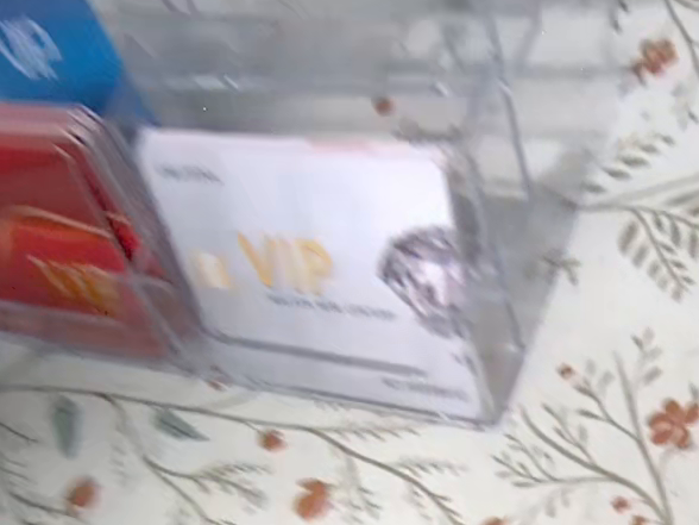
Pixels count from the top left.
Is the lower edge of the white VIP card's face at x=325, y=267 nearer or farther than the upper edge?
farther
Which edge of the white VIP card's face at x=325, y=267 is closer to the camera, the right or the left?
the right edge
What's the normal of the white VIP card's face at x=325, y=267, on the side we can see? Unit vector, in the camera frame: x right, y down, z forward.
(-0.57, 0.39, -0.72)
